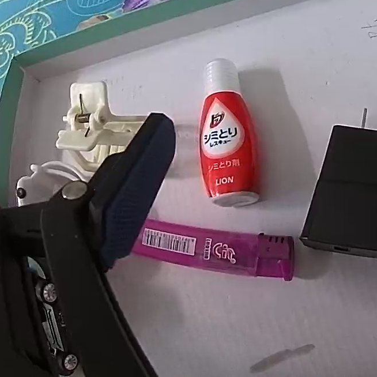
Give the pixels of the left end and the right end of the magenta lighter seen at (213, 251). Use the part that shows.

(134, 236) and (294, 259)

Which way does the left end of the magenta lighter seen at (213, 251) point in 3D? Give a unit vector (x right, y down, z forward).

[-0.91, -0.09, 0.40]

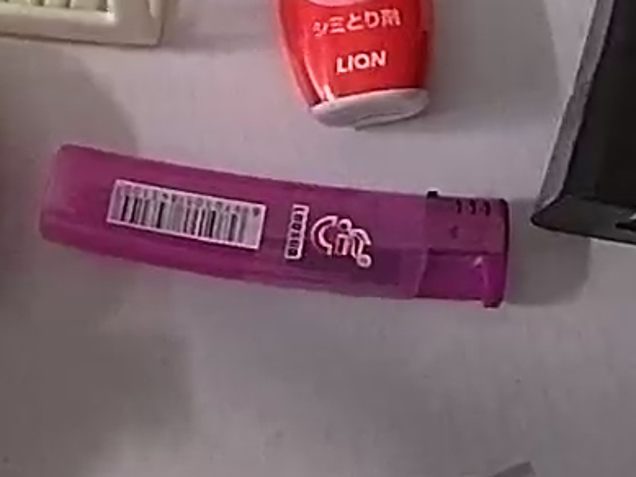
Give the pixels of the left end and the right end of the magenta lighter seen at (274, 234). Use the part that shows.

(44, 188) and (508, 257)

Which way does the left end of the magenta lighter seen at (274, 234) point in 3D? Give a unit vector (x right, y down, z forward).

[-0.99, -0.15, 0.03]

